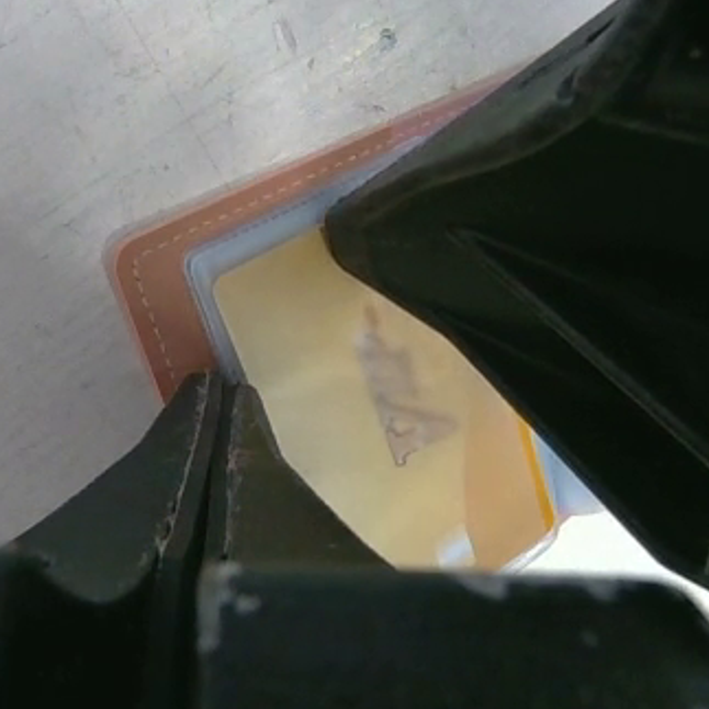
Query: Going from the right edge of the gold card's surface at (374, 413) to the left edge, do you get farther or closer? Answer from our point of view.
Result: closer
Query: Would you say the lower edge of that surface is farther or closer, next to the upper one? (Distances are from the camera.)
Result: farther
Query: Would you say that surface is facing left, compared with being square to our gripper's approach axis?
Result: no
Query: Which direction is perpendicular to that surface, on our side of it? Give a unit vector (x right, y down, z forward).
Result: (0.51, 0.24, -0.83)
